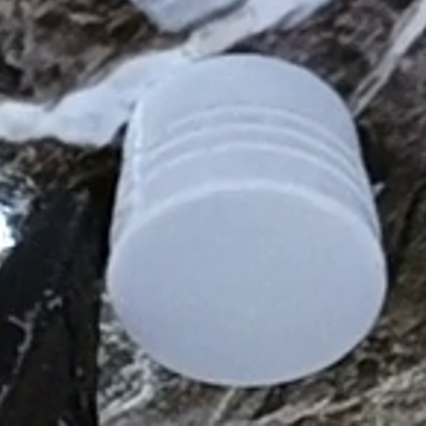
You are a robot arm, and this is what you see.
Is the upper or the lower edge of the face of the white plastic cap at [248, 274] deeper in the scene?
The lower edge

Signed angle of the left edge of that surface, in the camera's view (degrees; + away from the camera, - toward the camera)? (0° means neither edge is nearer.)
0

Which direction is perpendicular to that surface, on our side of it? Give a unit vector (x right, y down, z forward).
x=-0.03, y=0.54, z=-0.84

